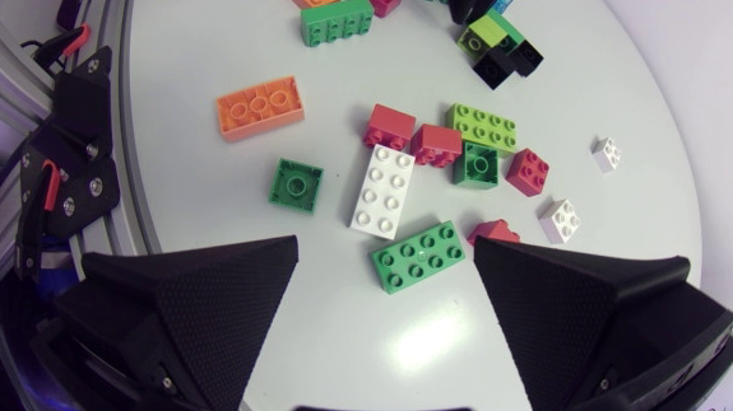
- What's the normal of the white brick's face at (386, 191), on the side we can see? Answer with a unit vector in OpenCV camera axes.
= (0.13, -0.14, -0.98)
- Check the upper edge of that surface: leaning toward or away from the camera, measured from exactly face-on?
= Away
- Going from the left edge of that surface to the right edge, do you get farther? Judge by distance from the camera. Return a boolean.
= True
